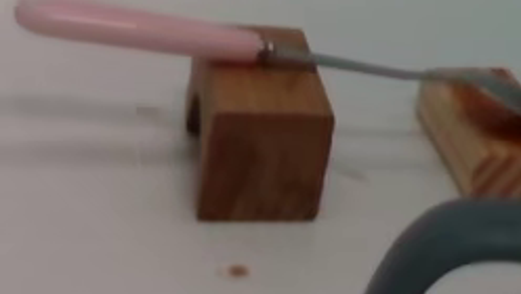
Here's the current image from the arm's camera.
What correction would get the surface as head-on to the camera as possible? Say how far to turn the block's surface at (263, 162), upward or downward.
Turn it 24 deg up

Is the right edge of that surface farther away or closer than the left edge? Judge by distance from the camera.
Farther away

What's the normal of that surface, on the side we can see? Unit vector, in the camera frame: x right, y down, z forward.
[0.16, 0.40, -0.90]

